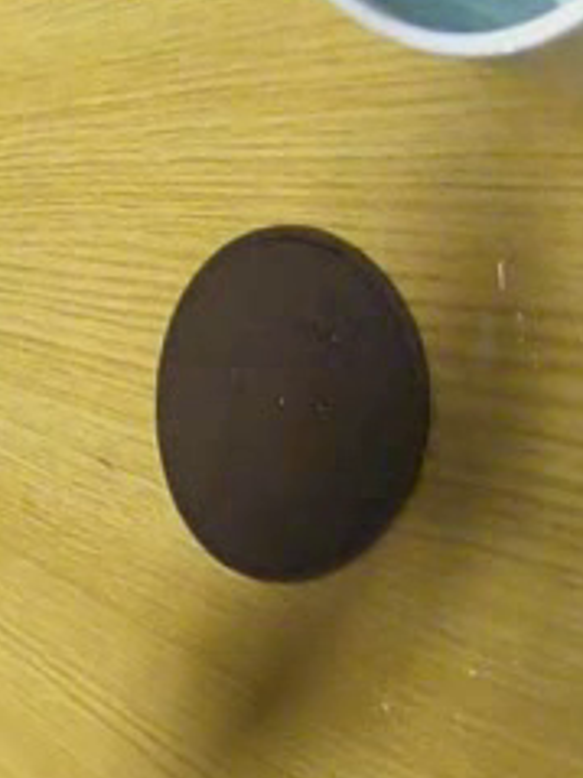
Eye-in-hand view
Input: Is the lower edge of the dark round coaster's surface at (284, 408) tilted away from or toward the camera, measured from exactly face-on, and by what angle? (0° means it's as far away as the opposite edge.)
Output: away from the camera by 5°
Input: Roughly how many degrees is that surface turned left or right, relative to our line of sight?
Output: left by 39°
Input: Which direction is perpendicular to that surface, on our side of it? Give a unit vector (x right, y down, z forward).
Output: (-0.63, 0.06, -0.78)
